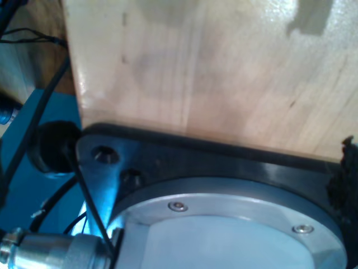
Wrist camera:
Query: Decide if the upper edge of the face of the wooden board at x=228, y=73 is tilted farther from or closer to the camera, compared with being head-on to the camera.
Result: Closer to the camera.
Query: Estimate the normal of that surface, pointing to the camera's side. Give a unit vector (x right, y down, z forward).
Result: x=-0.12, y=0.73, z=-0.68
